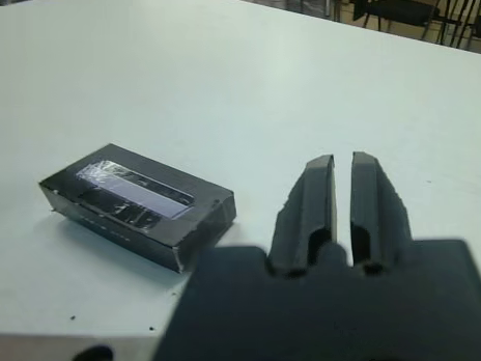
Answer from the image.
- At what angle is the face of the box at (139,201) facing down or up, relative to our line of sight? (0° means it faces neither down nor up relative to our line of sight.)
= up by 47°
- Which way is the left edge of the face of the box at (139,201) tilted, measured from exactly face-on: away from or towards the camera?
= away from the camera
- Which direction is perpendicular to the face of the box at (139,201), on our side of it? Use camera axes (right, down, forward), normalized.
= [-0.11, -0.74, -0.66]
